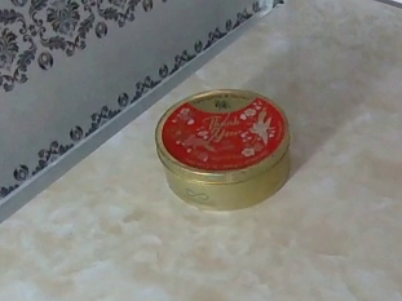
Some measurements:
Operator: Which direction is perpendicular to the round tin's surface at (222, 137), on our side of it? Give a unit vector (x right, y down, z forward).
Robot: [-0.12, -0.73, -0.68]
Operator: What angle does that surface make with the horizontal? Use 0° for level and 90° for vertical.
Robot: 1°.
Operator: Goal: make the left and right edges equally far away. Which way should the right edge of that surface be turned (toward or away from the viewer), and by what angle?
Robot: Turn it away from the viewer by 8°.
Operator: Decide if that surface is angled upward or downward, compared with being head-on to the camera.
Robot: Up.
